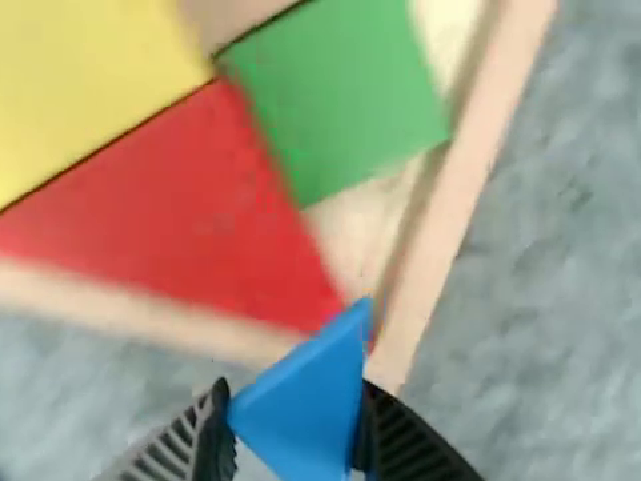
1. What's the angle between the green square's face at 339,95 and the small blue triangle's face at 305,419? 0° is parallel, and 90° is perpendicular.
7 degrees
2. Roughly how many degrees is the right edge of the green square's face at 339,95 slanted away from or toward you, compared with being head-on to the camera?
Toward me by 1 degree
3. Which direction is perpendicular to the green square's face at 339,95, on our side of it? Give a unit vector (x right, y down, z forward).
(-0.04, 0.22, -0.97)
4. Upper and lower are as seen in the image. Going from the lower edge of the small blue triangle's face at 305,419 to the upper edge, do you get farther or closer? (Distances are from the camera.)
Closer
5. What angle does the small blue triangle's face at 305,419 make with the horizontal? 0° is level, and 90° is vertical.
6 degrees
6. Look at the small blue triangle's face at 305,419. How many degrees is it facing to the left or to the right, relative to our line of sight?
To the right by 4 degrees
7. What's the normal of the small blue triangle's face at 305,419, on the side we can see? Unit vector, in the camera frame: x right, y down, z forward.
(0.09, 0.25, -0.97)
